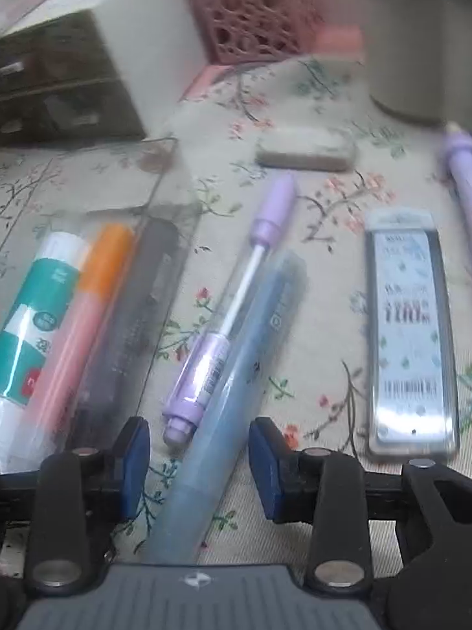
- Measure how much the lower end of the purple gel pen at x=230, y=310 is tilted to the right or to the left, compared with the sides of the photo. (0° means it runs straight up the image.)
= to the left by 25 deg
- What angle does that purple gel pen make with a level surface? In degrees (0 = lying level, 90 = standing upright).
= 4 deg
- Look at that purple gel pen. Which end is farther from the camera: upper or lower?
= the upper end
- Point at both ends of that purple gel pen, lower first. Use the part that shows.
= x=167, y=446 and x=291, y=174
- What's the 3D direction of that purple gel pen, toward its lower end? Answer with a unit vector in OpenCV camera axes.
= [-0.36, 0.80, -0.48]
